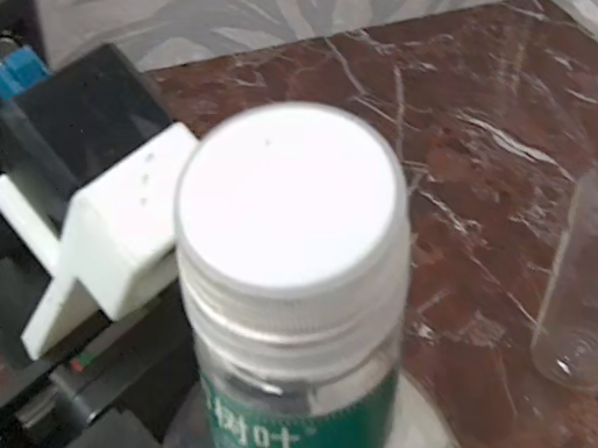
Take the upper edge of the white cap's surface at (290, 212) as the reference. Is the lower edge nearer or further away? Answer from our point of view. Nearer
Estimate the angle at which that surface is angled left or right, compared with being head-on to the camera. 4 degrees left
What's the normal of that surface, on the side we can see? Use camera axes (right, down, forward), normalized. (-0.05, -0.60, -0.80)
